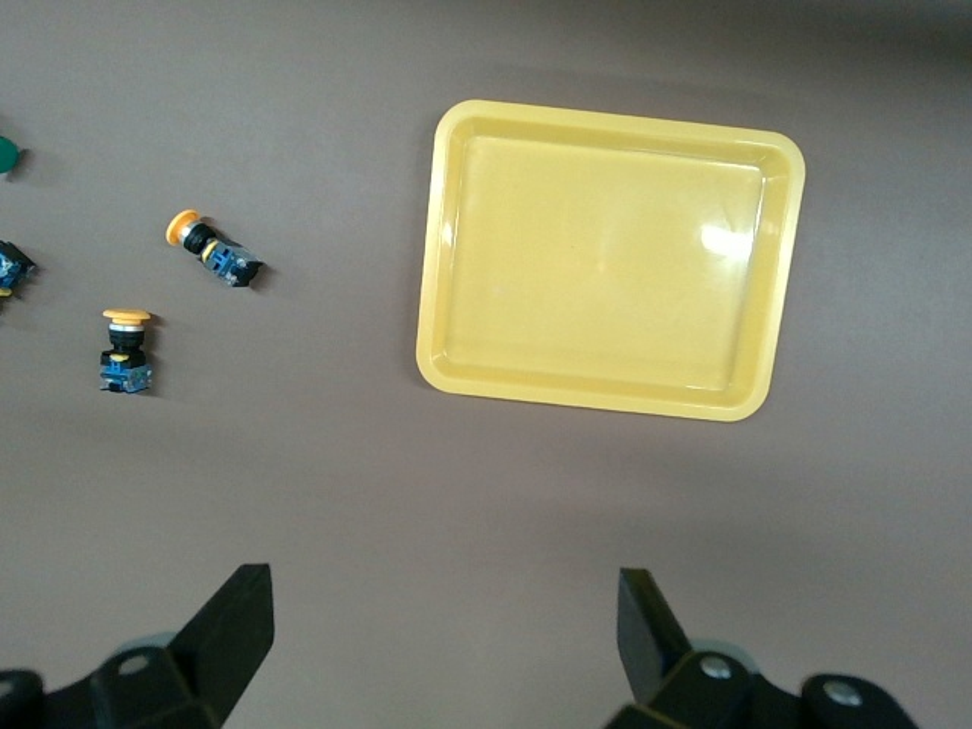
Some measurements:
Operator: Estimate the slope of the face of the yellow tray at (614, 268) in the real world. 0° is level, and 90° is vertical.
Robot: 1°
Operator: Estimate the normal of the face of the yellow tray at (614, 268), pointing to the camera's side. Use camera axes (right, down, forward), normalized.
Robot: [-0.02, 0.14, -0.99]
